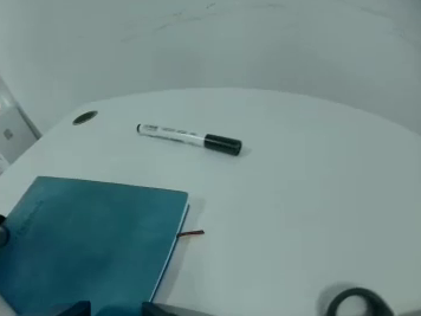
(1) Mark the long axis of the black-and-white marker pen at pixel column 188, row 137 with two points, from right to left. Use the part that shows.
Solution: column 240, row 149 and column 137, row 128
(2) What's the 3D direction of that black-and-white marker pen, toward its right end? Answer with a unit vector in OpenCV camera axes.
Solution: (0.90, 0.26, -0.34)
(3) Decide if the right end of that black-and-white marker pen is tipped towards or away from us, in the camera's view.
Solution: towards
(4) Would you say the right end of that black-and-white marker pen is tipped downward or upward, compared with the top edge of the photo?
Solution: down
